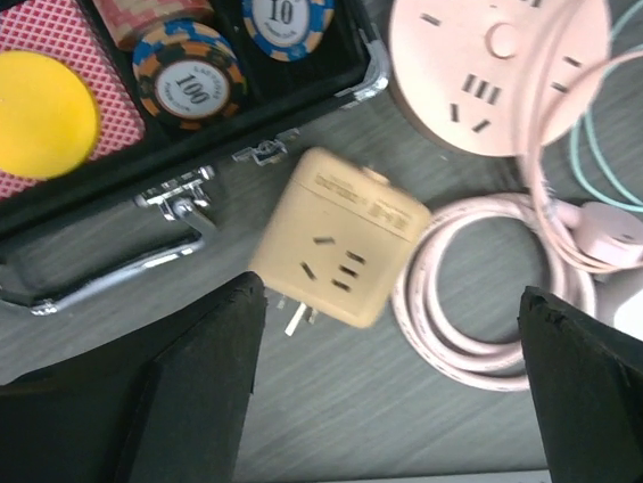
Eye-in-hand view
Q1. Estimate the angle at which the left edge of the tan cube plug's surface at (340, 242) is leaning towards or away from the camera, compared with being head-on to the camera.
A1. 0 deg

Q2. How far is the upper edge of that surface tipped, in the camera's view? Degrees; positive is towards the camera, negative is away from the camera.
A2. 13

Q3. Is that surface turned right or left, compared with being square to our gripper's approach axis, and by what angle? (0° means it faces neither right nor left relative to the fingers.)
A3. right by 9 deg

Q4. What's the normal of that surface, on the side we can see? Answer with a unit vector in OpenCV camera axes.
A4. x=-0.03, y=0.23, z=-0.97

